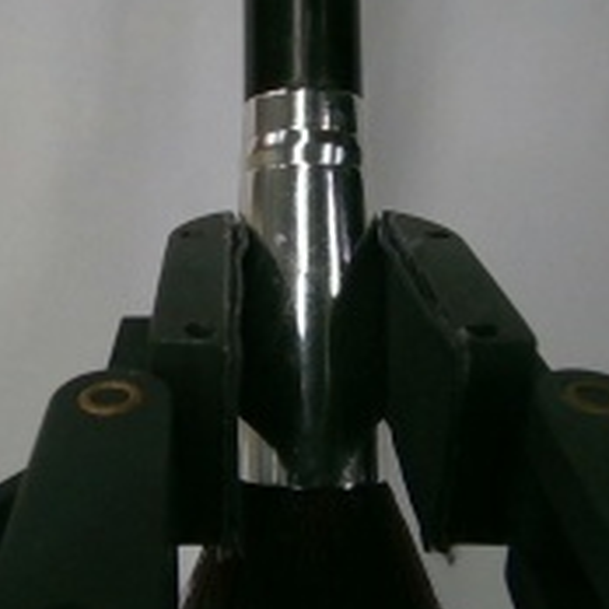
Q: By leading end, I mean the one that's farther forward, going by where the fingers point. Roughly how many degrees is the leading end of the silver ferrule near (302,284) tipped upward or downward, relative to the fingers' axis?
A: 68° up
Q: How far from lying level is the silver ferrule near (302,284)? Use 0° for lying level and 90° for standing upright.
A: 4°
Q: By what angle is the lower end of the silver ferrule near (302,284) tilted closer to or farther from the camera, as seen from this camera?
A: 0°
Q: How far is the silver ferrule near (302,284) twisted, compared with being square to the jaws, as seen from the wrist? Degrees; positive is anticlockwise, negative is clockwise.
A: -2
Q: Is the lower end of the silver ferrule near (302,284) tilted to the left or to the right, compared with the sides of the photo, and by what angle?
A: 1° left
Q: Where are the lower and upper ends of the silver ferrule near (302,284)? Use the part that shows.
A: (297,485) and (306,89)
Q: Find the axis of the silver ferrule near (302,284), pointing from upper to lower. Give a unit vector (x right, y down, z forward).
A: (-0.03, 1.00, 0.02)
